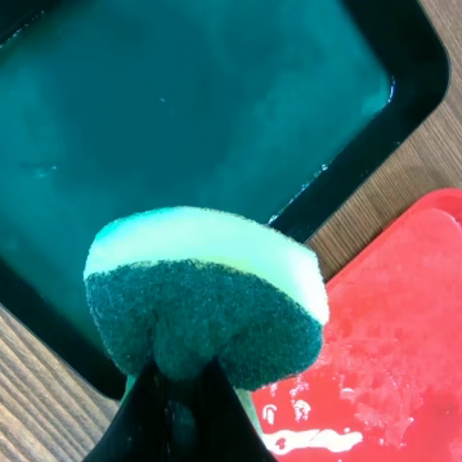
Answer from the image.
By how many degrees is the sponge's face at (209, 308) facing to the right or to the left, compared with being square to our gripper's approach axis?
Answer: 1° left
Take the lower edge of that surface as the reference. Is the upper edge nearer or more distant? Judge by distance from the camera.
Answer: nearer
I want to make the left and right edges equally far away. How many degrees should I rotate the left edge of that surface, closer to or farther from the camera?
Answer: turn it 2° farther from the camera
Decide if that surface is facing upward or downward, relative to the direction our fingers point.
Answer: down
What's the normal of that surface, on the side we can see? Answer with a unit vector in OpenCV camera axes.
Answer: [0.06, 0.62, -0.78]
